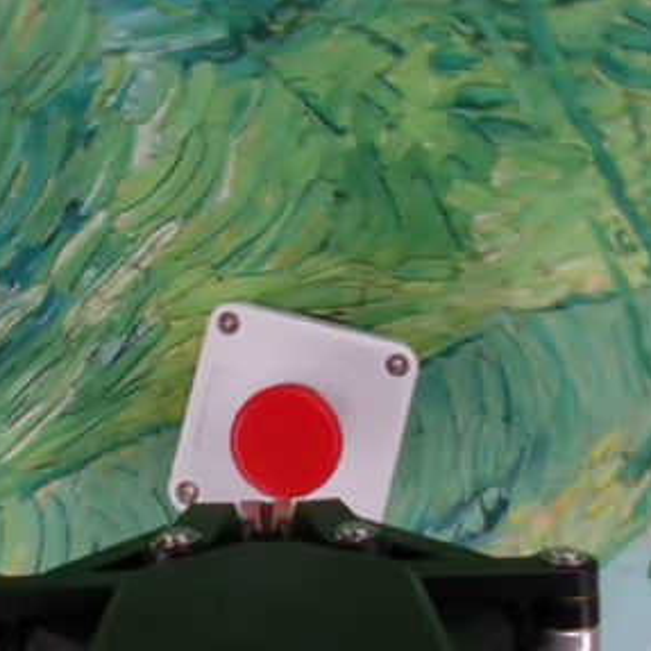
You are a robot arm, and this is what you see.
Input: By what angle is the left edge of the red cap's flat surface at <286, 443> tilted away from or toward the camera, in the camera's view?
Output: 1° toward the camera
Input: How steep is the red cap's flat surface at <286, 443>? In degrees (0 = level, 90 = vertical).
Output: 7°
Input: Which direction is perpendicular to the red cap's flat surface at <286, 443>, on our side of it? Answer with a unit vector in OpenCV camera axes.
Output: x=0.06, y=-0.03, z=-1.00
